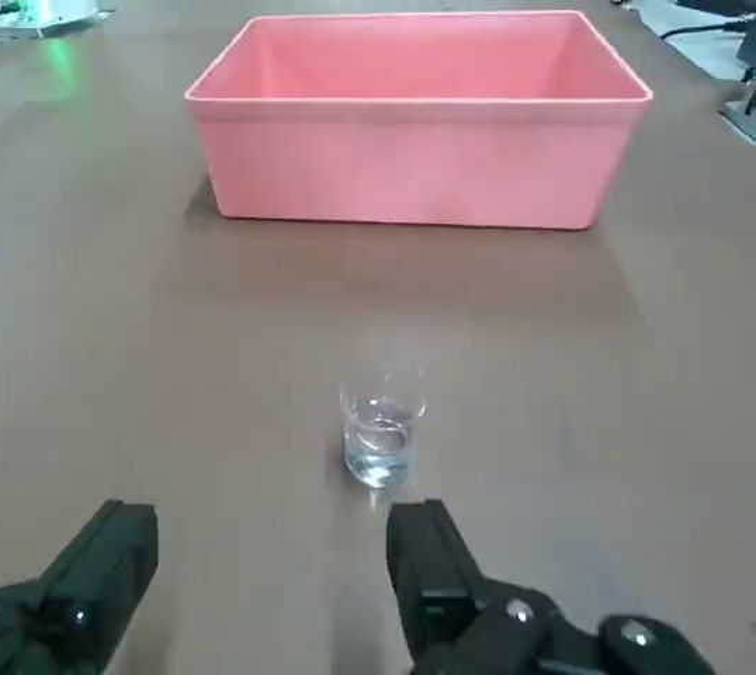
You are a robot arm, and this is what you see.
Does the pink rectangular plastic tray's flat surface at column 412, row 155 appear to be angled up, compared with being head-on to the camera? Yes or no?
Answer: no
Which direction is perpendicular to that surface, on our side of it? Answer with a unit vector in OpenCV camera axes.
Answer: (-0.05, 0.74, -0.67)
